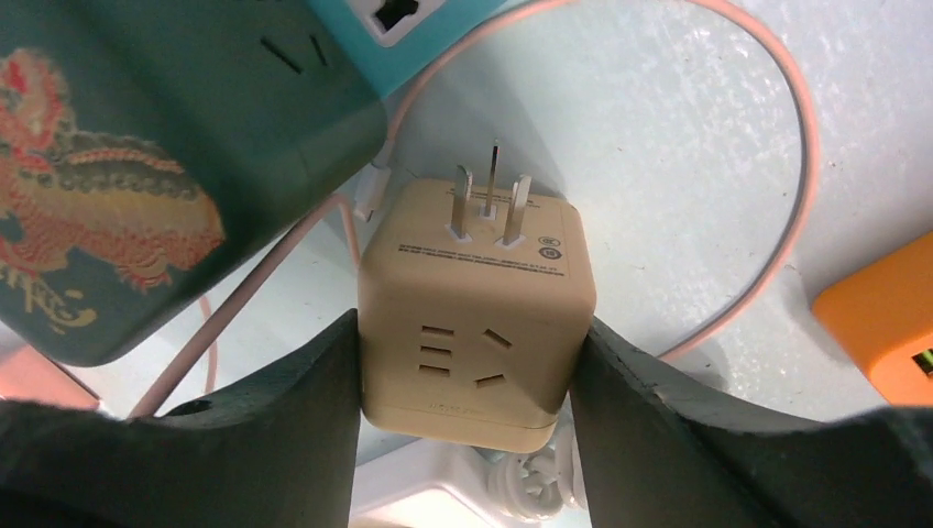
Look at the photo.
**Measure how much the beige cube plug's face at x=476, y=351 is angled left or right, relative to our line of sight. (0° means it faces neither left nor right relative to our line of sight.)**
Left by 4°.

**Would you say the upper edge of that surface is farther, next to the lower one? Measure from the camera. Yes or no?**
No.

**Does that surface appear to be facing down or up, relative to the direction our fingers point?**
Up.

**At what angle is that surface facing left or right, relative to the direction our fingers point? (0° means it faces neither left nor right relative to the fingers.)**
Left by 4°.

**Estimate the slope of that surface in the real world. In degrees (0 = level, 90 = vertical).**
3°.

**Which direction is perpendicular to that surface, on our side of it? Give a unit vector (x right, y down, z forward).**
[-0.07, 0.50, -0.86]

